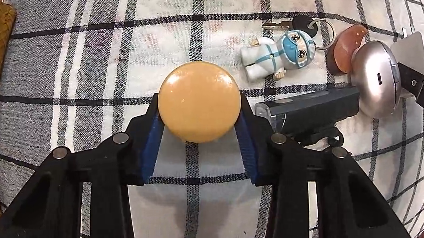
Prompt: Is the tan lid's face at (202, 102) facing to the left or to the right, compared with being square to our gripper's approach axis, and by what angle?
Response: 2 degrees right

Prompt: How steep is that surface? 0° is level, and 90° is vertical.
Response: 3 degrees

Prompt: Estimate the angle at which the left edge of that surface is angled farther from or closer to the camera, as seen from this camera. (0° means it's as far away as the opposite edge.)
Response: 3 degrees closer

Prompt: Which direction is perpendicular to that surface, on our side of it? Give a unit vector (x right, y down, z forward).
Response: (0.10, 0.00, -0.99)

